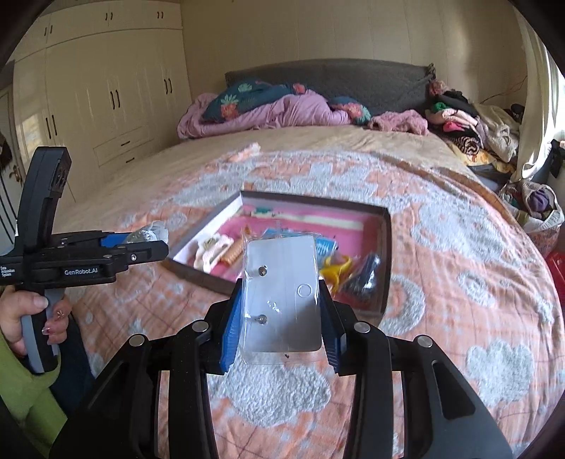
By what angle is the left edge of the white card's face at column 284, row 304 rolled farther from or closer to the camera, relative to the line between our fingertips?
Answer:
7 deg farther from the camera.
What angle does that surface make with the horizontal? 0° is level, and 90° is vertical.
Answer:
30 deg.
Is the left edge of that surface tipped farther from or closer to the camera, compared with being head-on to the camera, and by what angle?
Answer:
6 deg farther from the camera.
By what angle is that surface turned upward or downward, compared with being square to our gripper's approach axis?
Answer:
40 deg upward.
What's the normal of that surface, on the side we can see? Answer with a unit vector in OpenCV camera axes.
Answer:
(-0.12, -0.43, -0.90)
